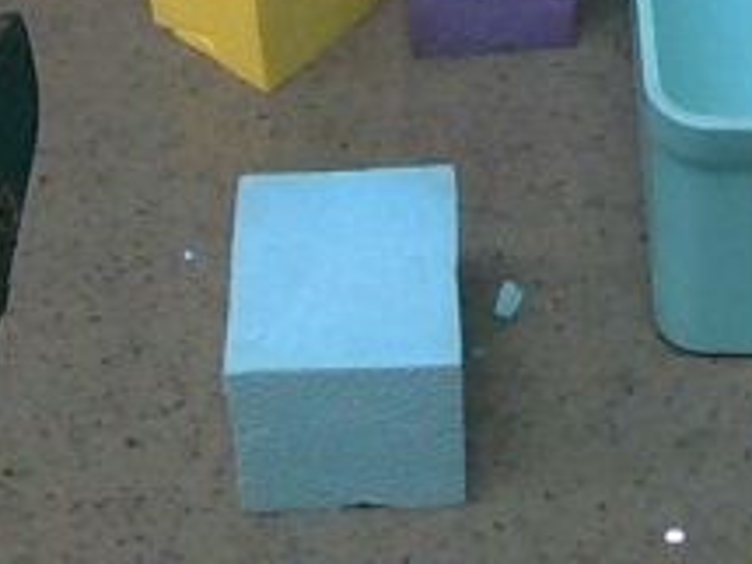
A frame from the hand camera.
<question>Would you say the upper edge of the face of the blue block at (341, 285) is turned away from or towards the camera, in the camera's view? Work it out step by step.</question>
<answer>Normal (right, down, forward): x=-0.06, y=-0.59, z=-0.81
Result: away from the camera</answer>
